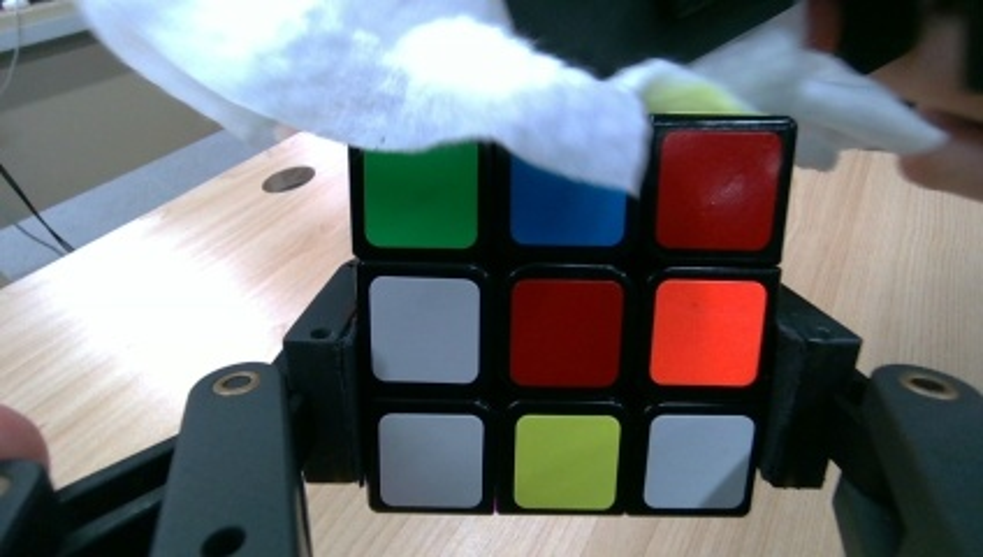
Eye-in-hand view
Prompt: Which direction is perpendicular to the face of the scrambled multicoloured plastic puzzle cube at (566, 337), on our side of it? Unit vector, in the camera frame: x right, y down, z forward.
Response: (-0.05, 0.19, -0.98)

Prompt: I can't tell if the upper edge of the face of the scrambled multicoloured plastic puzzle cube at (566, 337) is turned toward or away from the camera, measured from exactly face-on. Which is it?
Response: Toward

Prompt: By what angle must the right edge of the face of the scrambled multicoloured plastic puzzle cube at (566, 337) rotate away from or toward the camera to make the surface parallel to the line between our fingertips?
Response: Turn it 3° away from the camera

